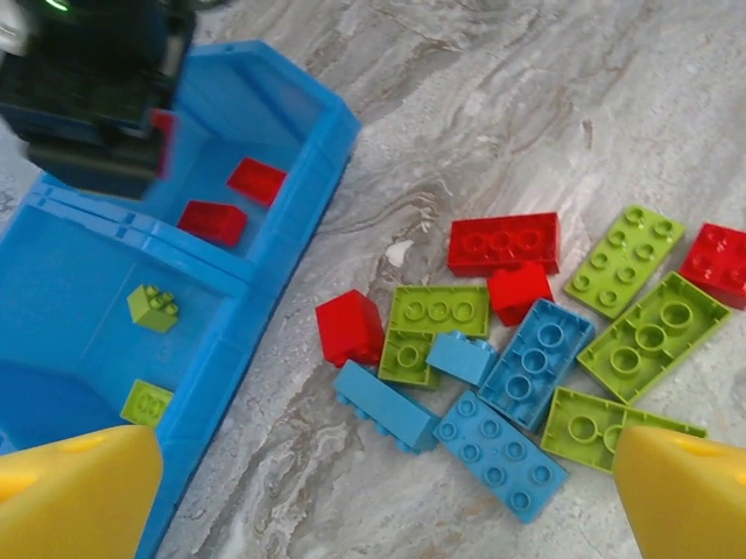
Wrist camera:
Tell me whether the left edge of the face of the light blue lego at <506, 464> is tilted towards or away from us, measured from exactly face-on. Away
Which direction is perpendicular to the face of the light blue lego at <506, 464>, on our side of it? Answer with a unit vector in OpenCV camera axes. [-0.45, -0.39, -0.80]
